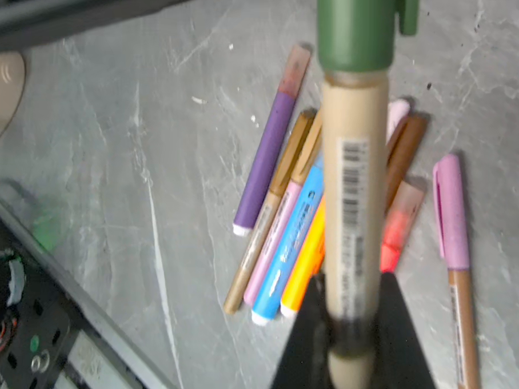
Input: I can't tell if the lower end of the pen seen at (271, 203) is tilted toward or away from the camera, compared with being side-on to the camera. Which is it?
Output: away
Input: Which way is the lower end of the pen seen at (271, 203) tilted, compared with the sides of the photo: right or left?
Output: left
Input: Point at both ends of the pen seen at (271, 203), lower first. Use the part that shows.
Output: (228, 313) and (307, 110)
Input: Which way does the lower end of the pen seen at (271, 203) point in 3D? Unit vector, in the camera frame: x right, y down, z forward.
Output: x=-0.36, y=0.89, z=0.26
